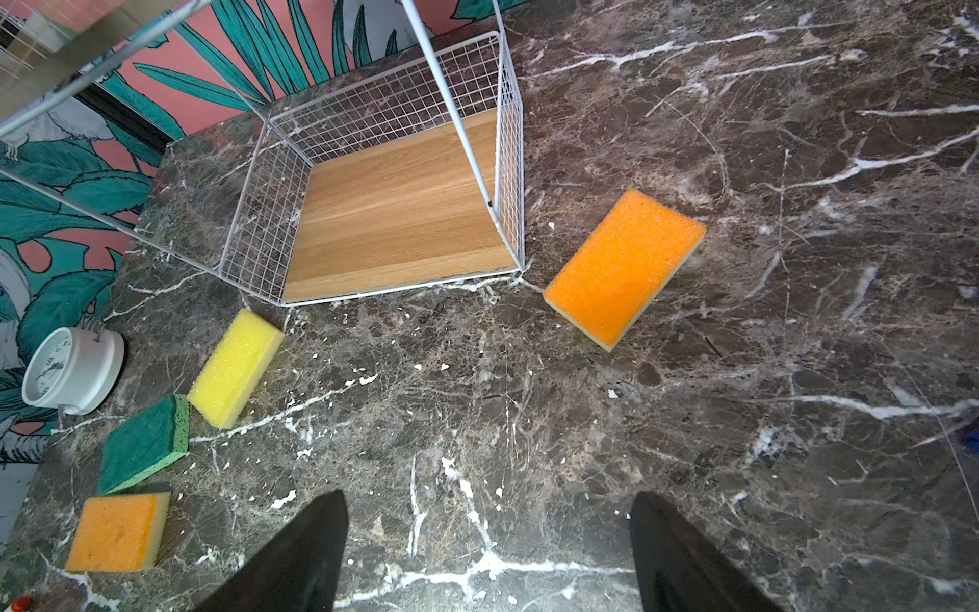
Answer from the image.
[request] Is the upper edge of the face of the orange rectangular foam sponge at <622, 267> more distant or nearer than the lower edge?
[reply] more distant
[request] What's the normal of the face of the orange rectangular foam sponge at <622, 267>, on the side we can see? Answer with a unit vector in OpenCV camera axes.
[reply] [-0.33, -0.34, -0.88]
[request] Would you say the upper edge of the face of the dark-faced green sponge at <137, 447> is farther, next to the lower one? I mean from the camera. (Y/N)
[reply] Y
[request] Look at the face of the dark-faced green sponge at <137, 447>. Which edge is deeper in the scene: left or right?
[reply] left
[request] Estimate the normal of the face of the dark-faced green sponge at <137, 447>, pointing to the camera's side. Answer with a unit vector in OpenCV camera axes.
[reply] [-0.32, -0.34, -0.89]
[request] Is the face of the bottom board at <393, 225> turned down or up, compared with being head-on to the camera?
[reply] up
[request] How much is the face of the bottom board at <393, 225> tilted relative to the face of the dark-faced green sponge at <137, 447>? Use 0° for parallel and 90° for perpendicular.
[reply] 1°
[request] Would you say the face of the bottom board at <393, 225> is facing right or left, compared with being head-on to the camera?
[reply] left
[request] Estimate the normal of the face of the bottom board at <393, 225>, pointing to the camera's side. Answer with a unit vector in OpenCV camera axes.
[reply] [-0.32, -0.36, -0.87]
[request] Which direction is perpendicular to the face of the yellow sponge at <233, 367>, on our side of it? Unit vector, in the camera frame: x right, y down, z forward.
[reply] [-0.27, -0.35, -0.90]
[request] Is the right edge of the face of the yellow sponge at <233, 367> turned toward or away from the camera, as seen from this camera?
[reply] toward
